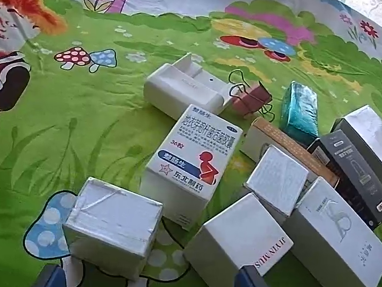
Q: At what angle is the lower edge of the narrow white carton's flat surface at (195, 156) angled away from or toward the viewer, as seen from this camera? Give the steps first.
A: Normal (right, down, forward): [0.25, -0.63, -0.73]
Result: Toward the viewer by 38°
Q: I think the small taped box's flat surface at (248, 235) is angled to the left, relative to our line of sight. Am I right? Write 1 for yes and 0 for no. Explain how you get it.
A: Normal (right, down, forward): [0.27, -0.63, -0.72]
Result: 0
